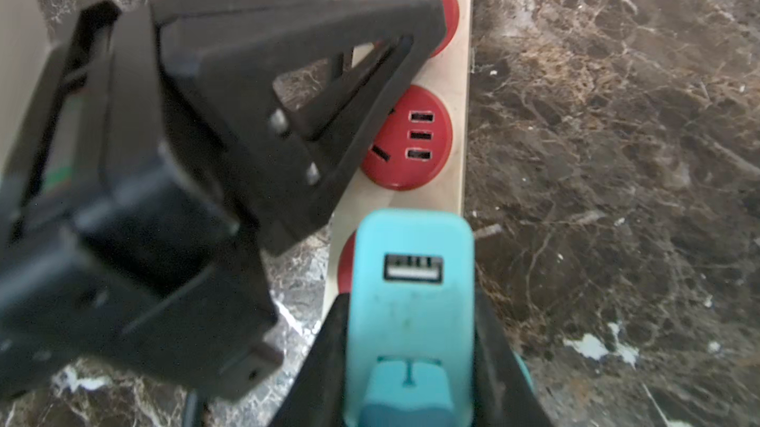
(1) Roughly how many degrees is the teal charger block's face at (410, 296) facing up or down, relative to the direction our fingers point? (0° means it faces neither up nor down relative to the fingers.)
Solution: Up by 44 deg.
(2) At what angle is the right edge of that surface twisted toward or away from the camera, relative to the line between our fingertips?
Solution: 0 deg.
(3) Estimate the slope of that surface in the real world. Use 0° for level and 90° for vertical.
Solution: 10 deg.
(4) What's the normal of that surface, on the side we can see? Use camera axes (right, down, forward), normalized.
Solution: [-0.07, -0.03, -1.00]
